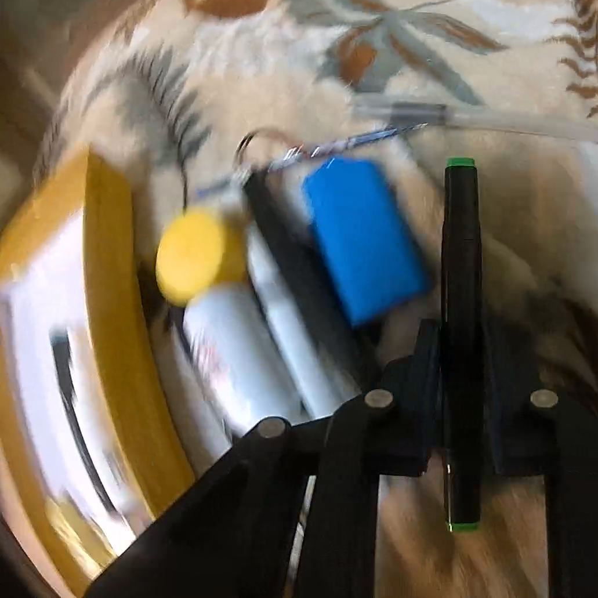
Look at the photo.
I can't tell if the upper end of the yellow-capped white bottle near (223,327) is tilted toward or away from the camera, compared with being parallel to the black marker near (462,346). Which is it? Away.
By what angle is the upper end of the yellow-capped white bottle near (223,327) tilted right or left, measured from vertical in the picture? 22° left.
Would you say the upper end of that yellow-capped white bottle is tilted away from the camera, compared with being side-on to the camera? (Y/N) Y
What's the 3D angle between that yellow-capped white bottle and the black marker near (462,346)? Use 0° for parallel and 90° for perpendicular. 32°.
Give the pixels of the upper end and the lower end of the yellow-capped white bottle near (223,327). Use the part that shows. (187,211) and (277,435)
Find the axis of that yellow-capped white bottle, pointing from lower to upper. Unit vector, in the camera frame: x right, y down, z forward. x=-0.42, y=-0.86, z=0.28
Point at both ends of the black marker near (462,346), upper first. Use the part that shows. (461,158) and (463,531)
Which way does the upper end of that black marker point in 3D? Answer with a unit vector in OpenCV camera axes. x=0.11, y=-0.98, z=0.15
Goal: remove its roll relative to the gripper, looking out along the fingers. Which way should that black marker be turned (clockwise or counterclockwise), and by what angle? Turn it 1° clockwise.
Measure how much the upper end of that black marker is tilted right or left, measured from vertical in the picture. 0°.
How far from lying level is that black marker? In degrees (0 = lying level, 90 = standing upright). 0°.
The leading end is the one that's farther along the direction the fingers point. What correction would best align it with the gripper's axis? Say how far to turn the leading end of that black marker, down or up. Turn it 54° down.
